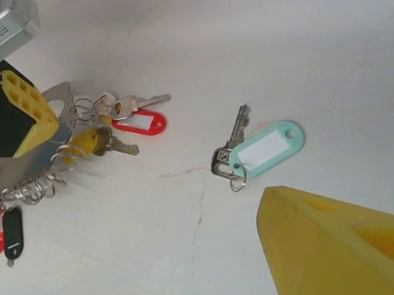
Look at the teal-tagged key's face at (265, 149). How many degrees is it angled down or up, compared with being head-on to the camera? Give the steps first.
Normal (right, down, forward): [-0.37, -0.28, -0.88]
Result: 17 degrees up
